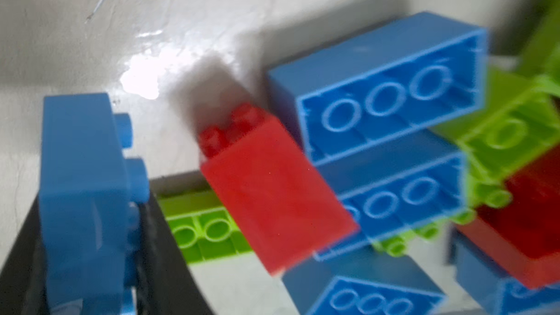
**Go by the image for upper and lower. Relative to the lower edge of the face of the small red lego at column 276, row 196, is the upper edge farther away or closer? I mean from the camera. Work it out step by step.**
Normal (right, down, forward): x=0.20, y=0.22, z=-0.95
Result: Closer

